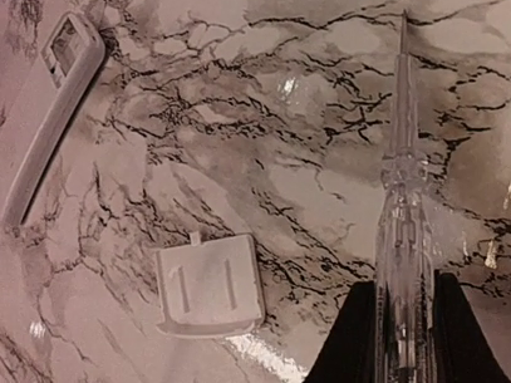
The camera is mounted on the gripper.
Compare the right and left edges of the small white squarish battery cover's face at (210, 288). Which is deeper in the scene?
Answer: left
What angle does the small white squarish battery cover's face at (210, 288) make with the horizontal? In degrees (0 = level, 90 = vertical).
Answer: 1 degree
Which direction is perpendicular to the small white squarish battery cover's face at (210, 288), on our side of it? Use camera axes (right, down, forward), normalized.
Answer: (-0.57, -0.10, -0.82)
